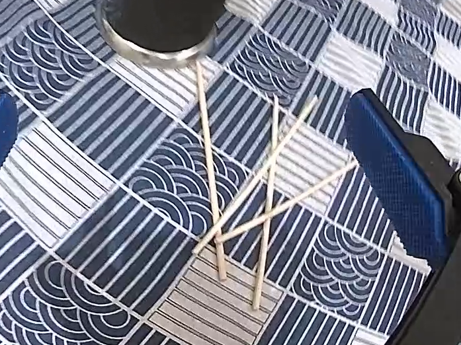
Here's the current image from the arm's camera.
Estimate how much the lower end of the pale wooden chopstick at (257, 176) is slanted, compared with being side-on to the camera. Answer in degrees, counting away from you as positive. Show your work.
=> Ends: lower (193, 252); upper (316, 95)
Axis, upper to lower (right, down, forward): x=-0.55, y=0.67, z=-0.51
Result: -34
